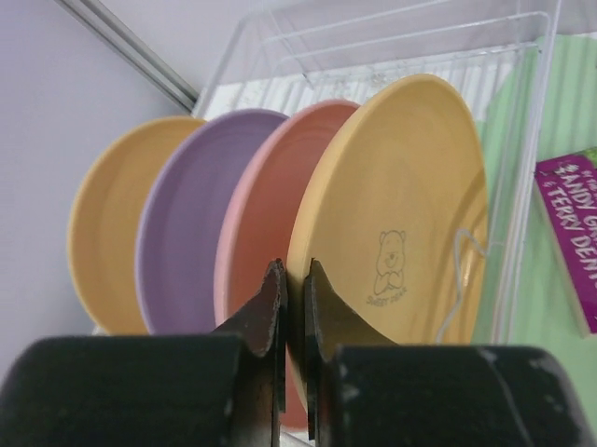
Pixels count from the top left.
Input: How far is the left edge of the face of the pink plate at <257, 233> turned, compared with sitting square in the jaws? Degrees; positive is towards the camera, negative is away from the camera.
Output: 57
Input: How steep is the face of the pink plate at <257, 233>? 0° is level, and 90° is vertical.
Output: 90 degrees
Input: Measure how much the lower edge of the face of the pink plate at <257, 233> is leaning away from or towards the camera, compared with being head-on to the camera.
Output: away from the camera by 5 degrees
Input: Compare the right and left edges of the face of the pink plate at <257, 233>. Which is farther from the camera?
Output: the right edge
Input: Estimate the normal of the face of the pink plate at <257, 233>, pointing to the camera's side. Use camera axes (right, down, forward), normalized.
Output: [0.83, 0.04, -0.56]
